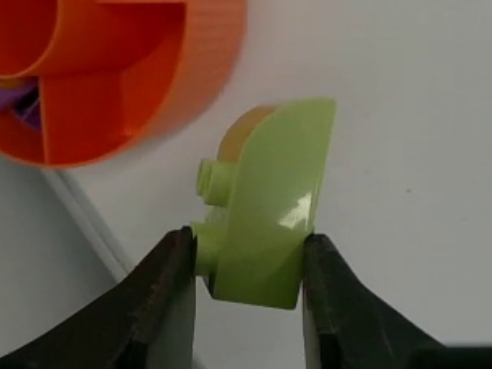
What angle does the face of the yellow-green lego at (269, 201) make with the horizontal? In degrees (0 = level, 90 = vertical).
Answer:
31 degrees
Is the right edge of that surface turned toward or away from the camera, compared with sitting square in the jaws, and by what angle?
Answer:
10 degrees away
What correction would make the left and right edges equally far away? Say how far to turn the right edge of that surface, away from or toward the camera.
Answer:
Turn it 10 degrees toward the camera
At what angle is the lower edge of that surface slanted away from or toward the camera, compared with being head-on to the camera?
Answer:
2 degrees away
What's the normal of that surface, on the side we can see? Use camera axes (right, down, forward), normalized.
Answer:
[0.13, 0.01, -0.99]
